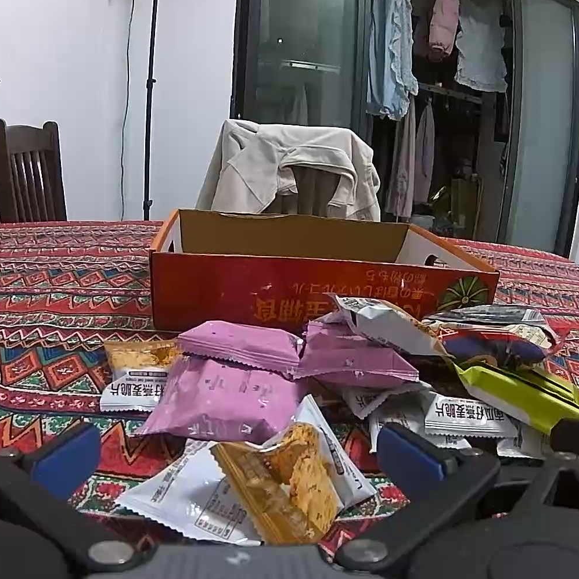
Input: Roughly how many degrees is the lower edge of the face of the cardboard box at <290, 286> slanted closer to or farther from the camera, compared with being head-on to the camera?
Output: 22 degrees farther from the camera
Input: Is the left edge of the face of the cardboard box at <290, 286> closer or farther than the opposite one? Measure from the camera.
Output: Closer
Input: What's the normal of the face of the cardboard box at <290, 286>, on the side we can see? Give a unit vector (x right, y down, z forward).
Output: x=0.14, y=0.38, z=-0.91
